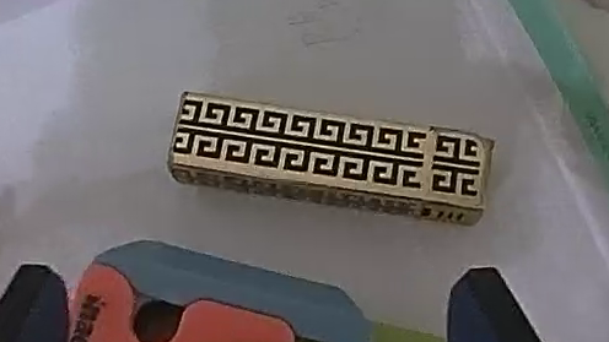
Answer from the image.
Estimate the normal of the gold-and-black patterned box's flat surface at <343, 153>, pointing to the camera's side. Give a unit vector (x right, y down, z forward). [-0.03, -0.29, -0.96]
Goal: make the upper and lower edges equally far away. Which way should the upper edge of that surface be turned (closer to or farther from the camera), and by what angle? Turn it closer to the camera by 18 degrees.
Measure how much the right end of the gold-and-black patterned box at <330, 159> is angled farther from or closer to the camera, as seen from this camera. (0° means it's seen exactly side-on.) Closer by 3 degrees.
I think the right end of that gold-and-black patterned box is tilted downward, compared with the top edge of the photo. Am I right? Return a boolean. True
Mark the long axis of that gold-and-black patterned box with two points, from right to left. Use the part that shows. <489, 184> and <171, 133>
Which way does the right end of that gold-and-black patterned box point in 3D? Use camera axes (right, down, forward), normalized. [0.98, 0.16, -0.08]
